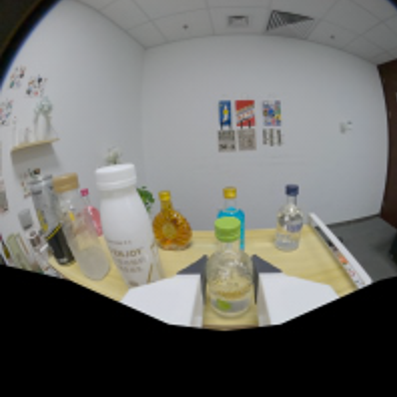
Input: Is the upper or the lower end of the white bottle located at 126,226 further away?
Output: Lower
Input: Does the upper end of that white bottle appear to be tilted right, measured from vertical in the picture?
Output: No
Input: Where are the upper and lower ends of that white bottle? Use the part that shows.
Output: 115,165 and 145,284
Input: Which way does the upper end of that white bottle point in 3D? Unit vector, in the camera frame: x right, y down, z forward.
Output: x=-0.12, y=-0.97, z=-0.21
